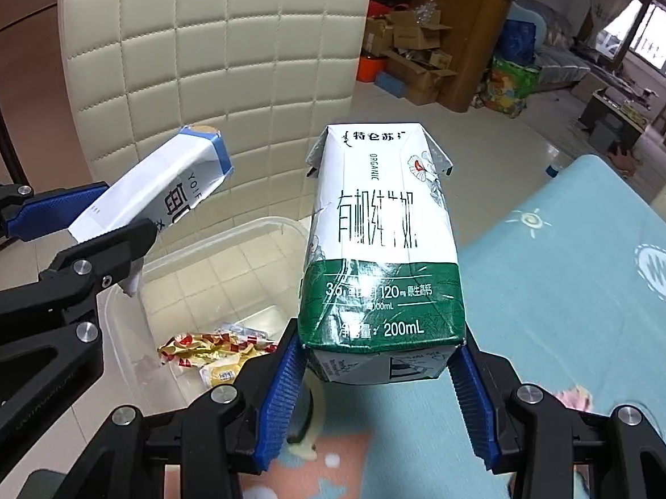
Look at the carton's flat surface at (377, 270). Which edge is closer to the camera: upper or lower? Lower
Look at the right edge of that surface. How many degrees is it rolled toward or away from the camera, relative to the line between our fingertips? Away by 3 degrees
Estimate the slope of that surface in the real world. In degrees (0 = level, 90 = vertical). 12 degrees
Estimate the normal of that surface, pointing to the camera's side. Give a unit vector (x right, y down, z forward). (-0.05, -0.54, -0.84)
